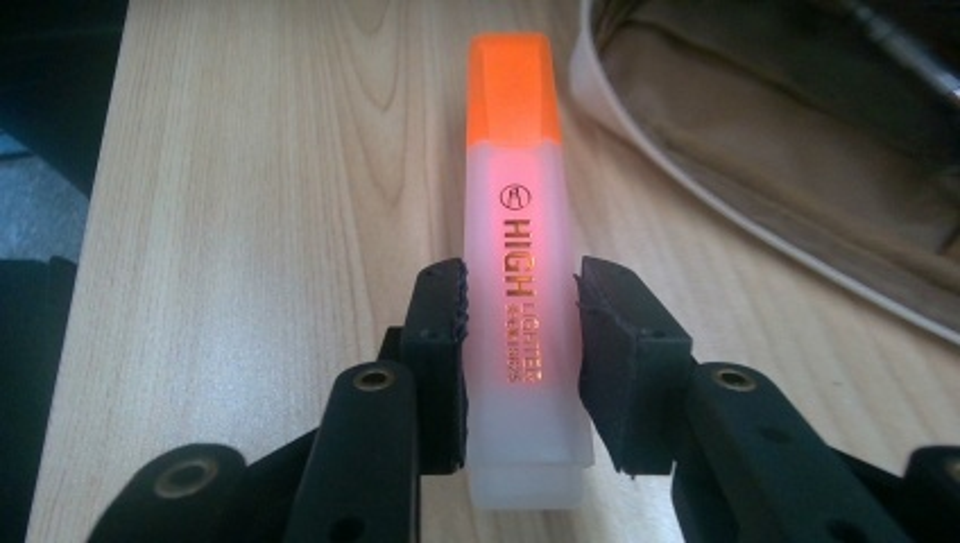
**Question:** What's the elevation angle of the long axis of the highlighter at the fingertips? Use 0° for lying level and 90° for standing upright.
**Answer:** 2°.

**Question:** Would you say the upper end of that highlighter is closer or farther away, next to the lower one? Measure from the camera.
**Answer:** Farther away.

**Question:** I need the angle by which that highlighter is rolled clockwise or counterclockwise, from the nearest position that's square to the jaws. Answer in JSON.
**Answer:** {"direction": "CCW", "degrees": 1}

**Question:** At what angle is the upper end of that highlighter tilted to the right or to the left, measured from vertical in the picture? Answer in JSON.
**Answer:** {"direction": "left", "degrees": 3}

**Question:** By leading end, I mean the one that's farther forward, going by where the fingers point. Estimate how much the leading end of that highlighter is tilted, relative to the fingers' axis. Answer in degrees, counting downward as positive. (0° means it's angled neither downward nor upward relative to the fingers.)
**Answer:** -49

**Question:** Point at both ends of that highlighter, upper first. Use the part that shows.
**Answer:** (506, 33) and (530, 508)

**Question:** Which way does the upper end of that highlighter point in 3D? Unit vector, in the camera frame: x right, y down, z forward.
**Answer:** x=-0.02, y=-0.92, z=0.40

